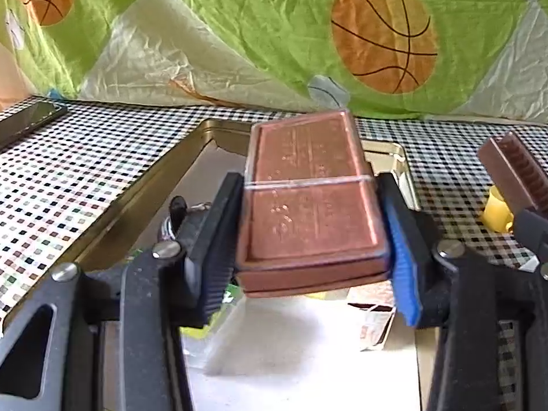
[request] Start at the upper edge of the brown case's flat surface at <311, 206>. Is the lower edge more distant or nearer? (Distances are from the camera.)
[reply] Nearer.
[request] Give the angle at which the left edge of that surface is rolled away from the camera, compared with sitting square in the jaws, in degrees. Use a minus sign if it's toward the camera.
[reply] 7
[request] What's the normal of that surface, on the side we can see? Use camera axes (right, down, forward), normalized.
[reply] [-0.17, -0.66, -0.73]
